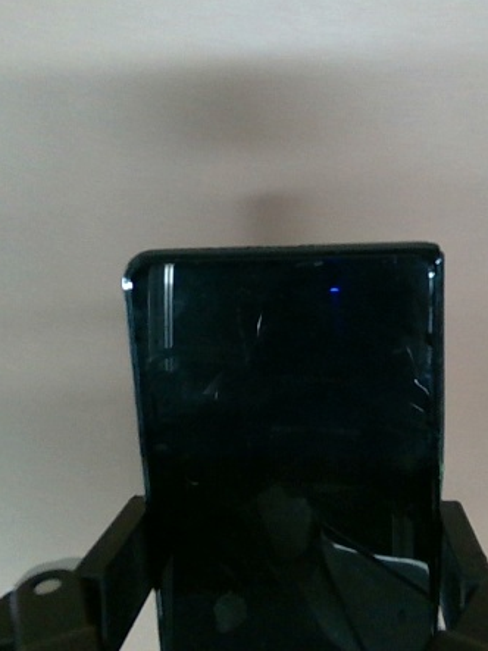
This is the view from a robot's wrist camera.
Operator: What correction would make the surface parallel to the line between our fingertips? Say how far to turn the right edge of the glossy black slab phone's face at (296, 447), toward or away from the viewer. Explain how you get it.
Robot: Normal (right, down, forward): [-0.17, 0.21, -0.96]
Line between the fingertips: [0.99, -0.02, -0.16]
Result: turn it 1 degree away from the viewer
